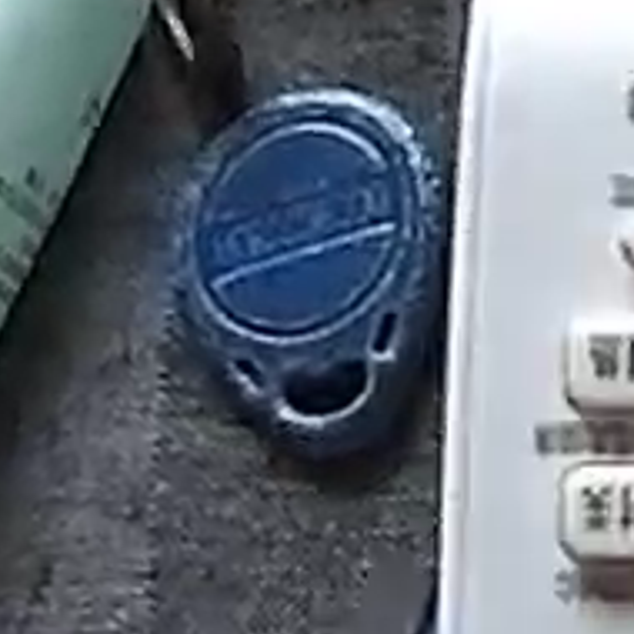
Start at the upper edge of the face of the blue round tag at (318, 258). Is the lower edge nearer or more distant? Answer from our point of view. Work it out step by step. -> Normal (right, down, forward): (-0.37, -0.31, -0.87)
Result: nearer
